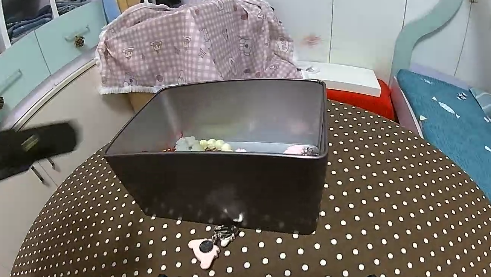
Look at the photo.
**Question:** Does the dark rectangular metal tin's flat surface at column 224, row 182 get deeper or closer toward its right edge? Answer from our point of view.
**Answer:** closer

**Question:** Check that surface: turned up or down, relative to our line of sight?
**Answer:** down

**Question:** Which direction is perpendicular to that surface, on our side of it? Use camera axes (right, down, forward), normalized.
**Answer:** x=-0.22, y=0.60, z=-0.77

